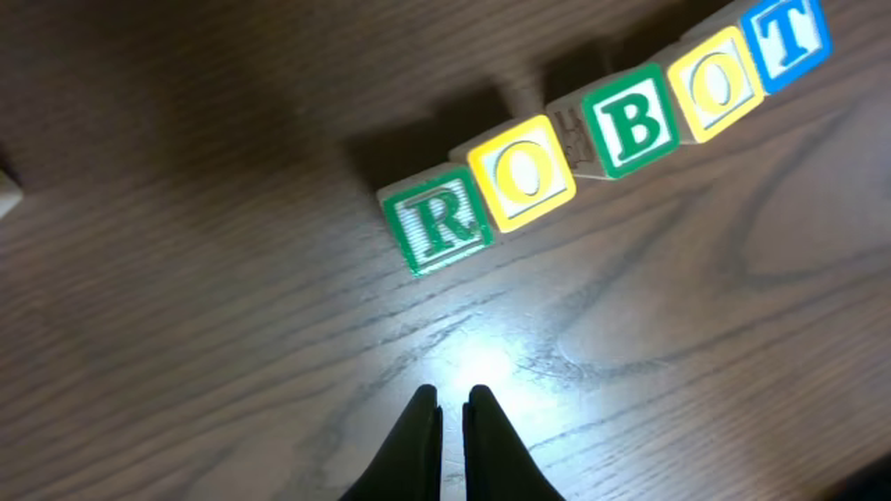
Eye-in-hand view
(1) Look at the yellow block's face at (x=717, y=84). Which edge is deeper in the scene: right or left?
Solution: Right.
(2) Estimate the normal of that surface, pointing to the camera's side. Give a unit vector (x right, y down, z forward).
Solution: [0.20, 0.24, -0.95]
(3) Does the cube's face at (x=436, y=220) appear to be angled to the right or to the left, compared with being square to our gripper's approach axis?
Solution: Right.
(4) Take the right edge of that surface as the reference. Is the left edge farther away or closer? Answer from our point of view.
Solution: Closer.
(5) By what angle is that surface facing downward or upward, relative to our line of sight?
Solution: 10° down.
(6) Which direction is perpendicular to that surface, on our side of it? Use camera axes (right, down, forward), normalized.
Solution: [0.18, 0.23, -0.96]
